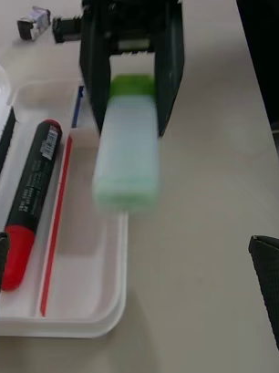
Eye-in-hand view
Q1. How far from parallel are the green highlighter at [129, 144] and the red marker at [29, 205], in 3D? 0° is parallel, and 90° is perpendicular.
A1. 2 degrees.

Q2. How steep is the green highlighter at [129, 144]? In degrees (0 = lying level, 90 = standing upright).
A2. 2 degrees.

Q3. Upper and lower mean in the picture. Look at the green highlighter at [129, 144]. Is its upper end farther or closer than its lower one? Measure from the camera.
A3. Farther.

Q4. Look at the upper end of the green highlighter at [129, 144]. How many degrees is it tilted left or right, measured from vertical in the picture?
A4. 4 degrees right.

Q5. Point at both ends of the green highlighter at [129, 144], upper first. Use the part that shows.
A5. [133, 73] and [124, 210]

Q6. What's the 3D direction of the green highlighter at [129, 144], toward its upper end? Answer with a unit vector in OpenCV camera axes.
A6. [0.03, -0.76, 0.65]

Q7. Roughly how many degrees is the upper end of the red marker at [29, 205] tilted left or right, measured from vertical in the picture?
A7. 13 degrees right.

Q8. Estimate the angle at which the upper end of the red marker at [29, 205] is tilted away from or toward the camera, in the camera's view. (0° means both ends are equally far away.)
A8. 37 degrees away.

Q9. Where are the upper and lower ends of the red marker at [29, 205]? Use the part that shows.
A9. [49, 119] and [10, 292]

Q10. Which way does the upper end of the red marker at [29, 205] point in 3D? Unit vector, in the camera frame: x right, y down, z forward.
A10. [0.01, -0.77, 0.64]

